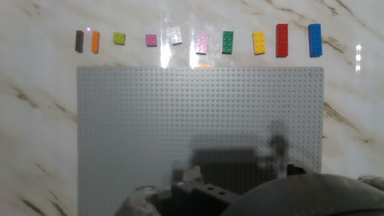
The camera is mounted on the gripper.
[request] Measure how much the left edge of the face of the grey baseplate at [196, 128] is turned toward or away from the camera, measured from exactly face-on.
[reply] 0°
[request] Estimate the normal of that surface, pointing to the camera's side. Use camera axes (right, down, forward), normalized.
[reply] [-0.02, 0.01, -1.00]
